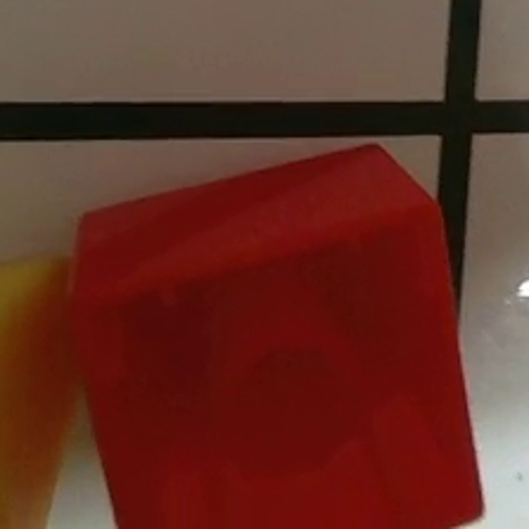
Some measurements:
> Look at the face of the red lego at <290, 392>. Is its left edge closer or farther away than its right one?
closer
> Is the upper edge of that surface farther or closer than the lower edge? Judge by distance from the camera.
closer
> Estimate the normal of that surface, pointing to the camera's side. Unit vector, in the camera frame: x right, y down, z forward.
x=0.13, y=0.31, z=-0.94
